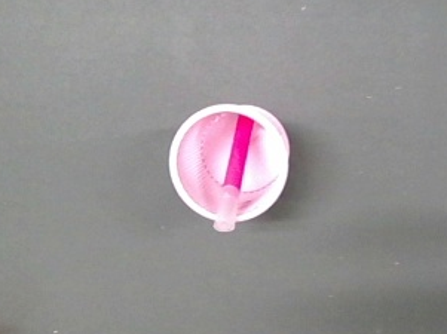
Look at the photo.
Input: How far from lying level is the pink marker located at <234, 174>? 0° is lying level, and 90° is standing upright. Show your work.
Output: Ends: lower <222, 231>; upper <247, 116>
Axis, upper to lower (right, down, forward): (-0.18, 0.77, -0.61)
Up: (-0.16, 0.14, -0.98)
Result: 47 deg.
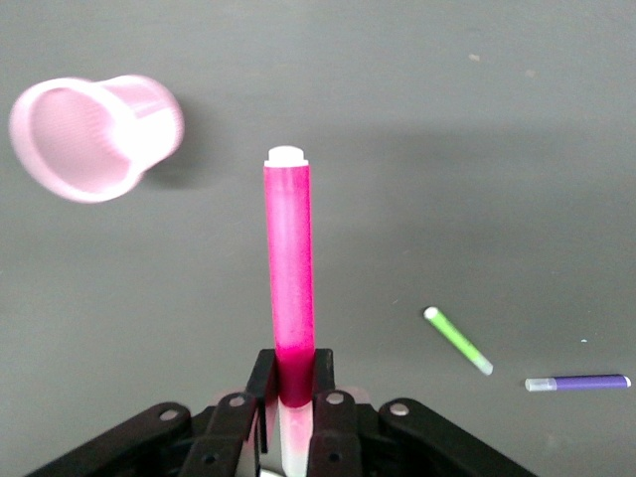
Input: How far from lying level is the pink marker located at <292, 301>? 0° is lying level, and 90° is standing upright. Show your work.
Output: Ends: upper <285, 146>; lower <300, 475>
Axis, lower to upper (right, down, forward): (-0.02, -0.95, -0.31)
Up: (-0.02, 0.44, -0.90)
Result: 8 deg.
